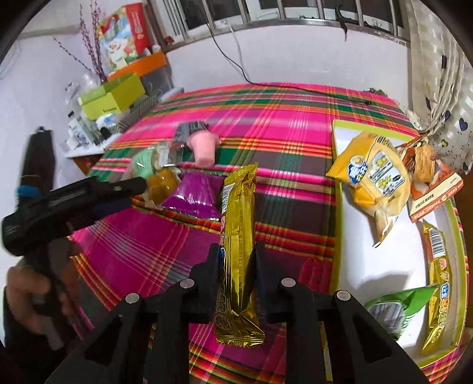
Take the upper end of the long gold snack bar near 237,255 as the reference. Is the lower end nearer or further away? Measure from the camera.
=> Nearer
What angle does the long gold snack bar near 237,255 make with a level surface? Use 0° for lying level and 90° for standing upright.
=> 5°
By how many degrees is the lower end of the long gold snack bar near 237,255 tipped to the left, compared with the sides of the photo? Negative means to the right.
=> 2
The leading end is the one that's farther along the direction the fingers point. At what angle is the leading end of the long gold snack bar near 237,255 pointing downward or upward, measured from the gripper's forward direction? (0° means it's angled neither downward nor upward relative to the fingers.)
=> 42° up
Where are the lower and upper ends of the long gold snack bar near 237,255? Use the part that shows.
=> 233,346 and 240,163
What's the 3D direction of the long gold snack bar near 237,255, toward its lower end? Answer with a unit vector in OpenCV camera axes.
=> x=-0.04, y=0.81, z=-0.59
